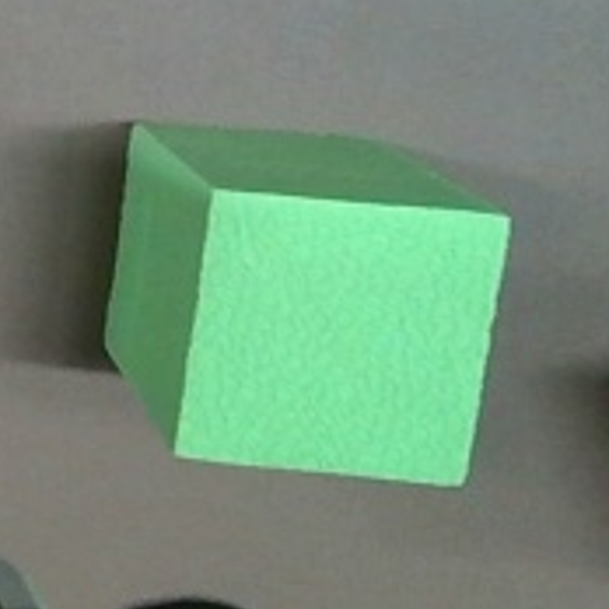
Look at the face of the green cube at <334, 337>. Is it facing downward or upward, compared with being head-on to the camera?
Down.
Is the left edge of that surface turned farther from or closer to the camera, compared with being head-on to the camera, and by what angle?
22° closer.
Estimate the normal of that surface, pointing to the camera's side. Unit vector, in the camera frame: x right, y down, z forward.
x=0.33, y=0.33, z=-0.88
